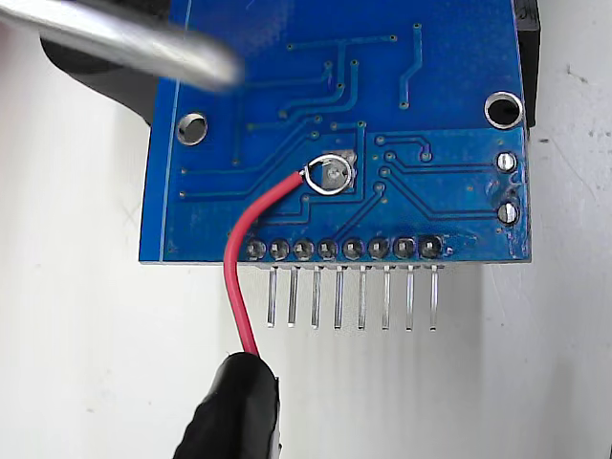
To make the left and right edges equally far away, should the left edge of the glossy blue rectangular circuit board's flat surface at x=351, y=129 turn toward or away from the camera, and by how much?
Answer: turn it 12 degrees toward the camera
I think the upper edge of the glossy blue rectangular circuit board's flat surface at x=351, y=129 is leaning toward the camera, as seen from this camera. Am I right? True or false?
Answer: false
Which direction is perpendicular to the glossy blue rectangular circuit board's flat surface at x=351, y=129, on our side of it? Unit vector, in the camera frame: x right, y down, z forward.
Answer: (-0.25, -0.22, -0.94)
